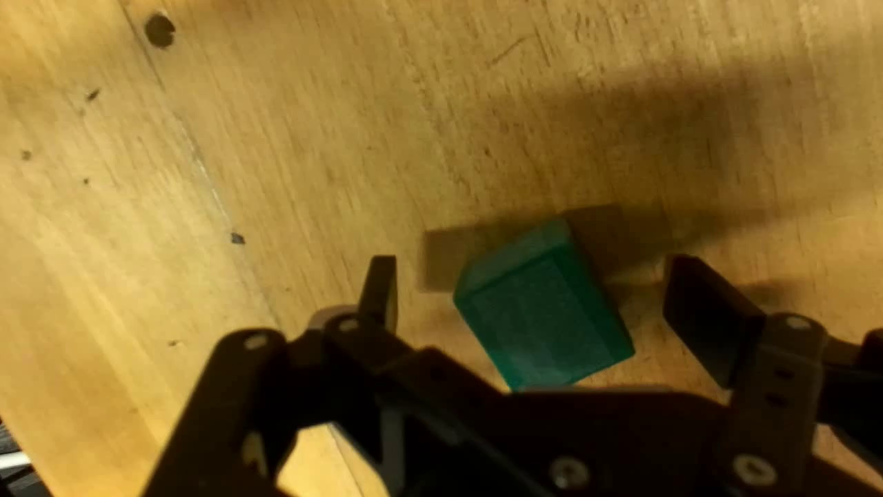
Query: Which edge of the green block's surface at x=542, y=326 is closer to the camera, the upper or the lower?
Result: Upper.
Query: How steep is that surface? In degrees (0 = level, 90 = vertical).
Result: 1 deg.
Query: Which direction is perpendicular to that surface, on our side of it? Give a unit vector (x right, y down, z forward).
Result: x=-0.14, y=0.28, z=-0.95
